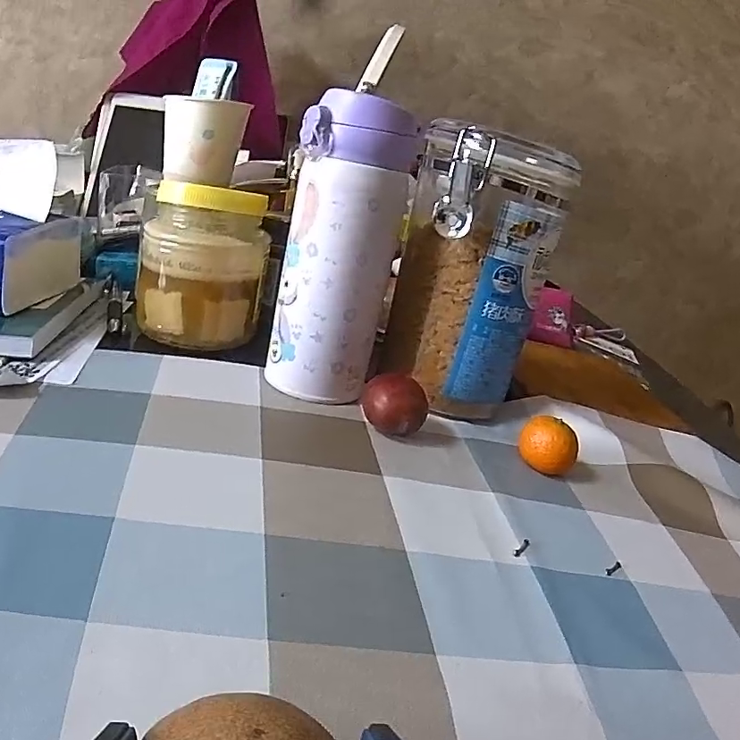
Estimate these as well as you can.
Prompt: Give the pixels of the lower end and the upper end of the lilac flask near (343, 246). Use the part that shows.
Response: (309, 399) and (375, 95)

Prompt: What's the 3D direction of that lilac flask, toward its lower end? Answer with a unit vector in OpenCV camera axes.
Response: (-0.24, 0.92, 0.30)

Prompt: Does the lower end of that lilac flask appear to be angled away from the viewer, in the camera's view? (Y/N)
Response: Y

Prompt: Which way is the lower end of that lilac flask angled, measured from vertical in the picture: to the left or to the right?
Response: Left.

